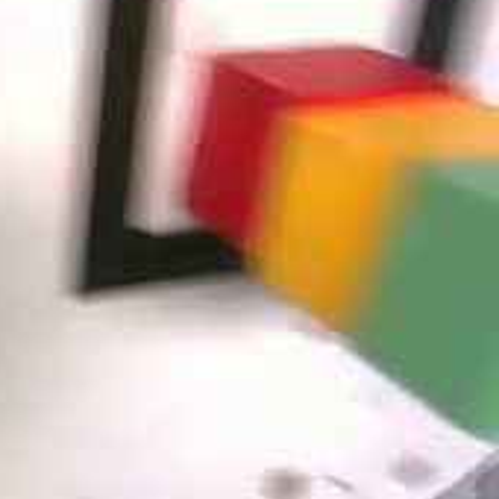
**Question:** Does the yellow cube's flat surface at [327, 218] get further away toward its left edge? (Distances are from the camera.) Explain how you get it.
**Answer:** Normal (right, down, forward): x=-0.81, y=0.12, z=-0.57
Result: yes

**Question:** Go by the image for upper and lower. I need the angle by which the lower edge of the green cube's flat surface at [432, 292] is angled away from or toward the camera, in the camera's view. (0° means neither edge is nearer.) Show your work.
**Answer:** Normal (right, down, forward): x=-0.82, y=0.06, z=-0.57
Result: 6 degrees away

